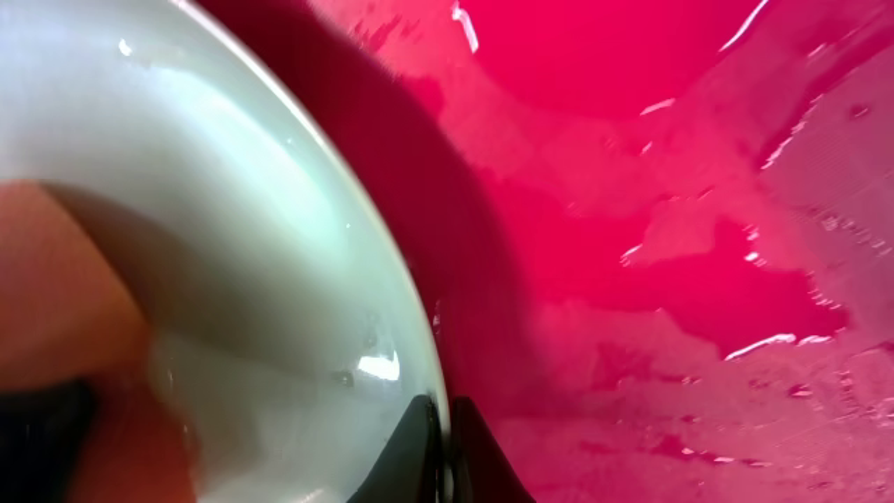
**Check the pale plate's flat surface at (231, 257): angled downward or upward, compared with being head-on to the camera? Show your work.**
Normal (right, down, forward): x=-0.20, y=0.32, z=-0.92
Result: Down.

